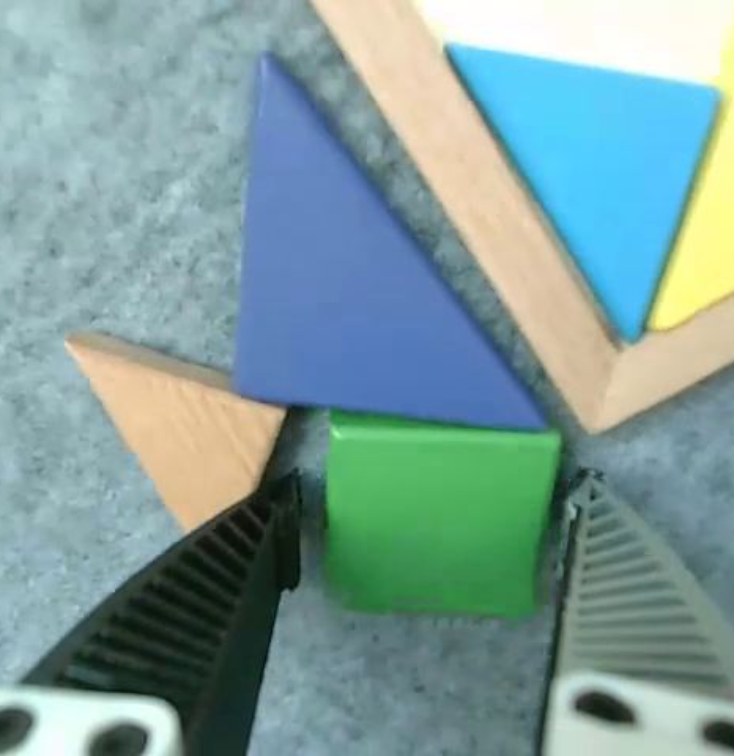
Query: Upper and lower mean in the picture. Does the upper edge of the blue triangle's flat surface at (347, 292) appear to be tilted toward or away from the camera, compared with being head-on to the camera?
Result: toward
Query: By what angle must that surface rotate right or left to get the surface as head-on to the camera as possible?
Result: turn it 3 degrees right
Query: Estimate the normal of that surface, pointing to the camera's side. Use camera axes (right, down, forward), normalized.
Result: [-0.02, 0.35, -0.94]
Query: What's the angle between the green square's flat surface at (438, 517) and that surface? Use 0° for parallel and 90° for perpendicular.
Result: 2 degrees
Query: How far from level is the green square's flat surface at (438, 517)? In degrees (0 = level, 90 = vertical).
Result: 1 degree
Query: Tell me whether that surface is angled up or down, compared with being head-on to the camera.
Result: down
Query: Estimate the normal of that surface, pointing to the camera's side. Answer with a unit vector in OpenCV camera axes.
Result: [-0.01, 0.37, -0.93]
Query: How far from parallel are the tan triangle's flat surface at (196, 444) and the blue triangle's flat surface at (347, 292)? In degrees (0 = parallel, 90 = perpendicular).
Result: 9 degrees
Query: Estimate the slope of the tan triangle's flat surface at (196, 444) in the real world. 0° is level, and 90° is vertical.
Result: 8 degrees
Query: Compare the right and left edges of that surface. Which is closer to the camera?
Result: right
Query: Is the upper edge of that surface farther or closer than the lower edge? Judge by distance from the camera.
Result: closer
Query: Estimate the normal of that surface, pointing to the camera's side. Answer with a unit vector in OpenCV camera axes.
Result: [-0.08, 0.47, -0.88]
